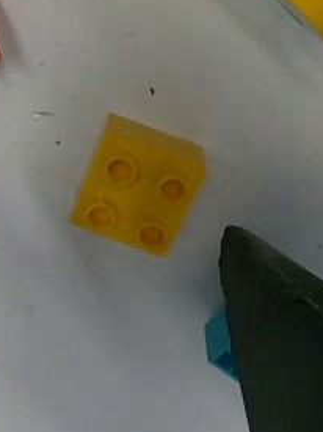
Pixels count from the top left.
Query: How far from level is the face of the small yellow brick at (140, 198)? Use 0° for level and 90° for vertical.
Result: 3 deg
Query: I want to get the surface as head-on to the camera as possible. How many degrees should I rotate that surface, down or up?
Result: turn it 25 deg up
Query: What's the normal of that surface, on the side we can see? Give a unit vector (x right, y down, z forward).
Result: x=0.07, y=0.44, z=-0.90
